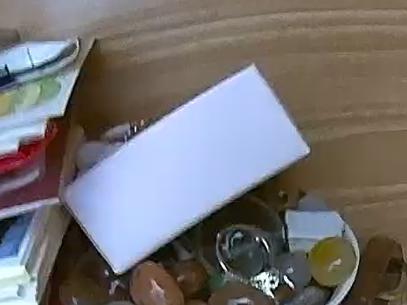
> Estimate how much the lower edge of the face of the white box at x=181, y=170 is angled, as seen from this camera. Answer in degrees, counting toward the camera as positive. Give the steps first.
Normal (right, down, forward): x=-0.03, y=0.11, z=-0.99
Result: -8
